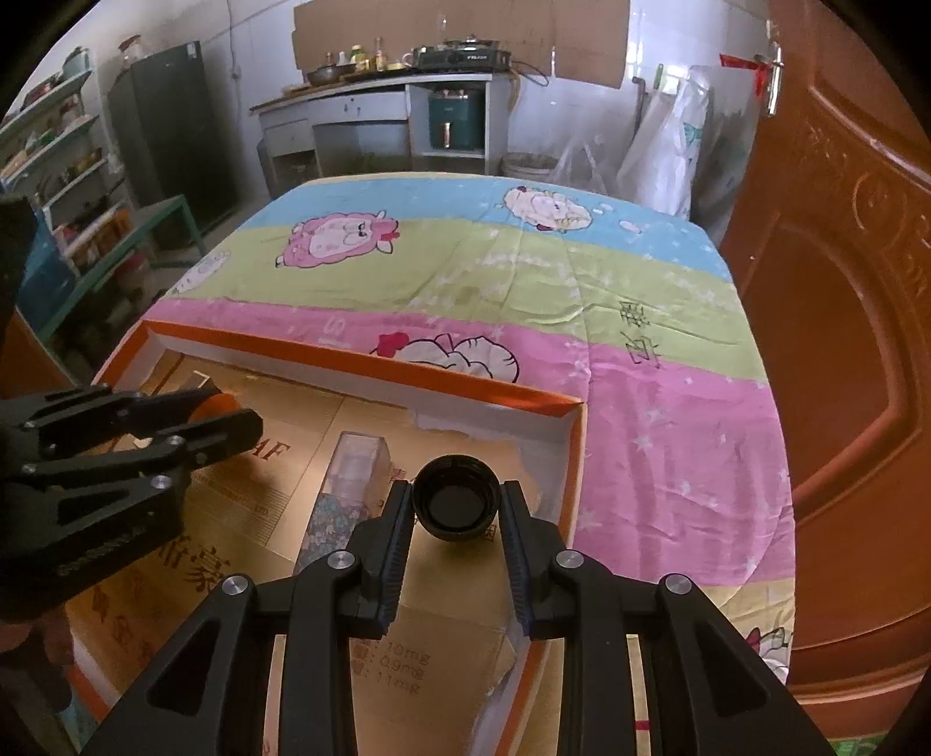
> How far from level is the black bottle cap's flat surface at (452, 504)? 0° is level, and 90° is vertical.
12 degrees
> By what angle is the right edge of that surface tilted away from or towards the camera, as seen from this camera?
5 degrees towards
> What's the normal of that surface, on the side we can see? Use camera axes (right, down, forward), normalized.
(-0.05, -0.45, -0.89)
